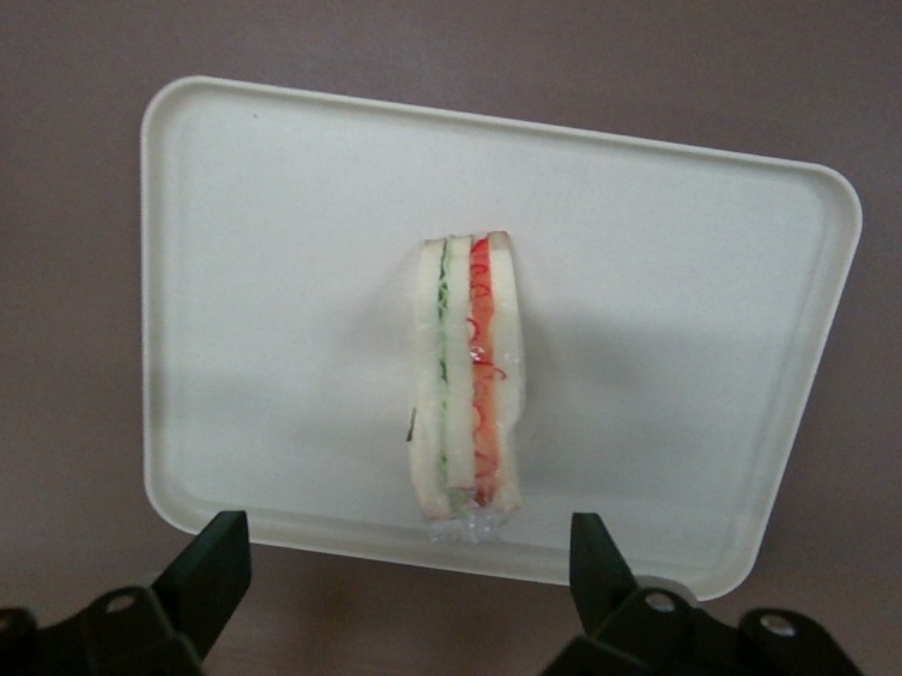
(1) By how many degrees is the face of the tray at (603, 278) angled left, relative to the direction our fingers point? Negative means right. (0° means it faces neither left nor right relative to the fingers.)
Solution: 2
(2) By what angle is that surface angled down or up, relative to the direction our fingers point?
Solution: down by 5 degrees
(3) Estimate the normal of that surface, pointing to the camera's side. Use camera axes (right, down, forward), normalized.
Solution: x=-0.04, y=0.24, z=-0.97
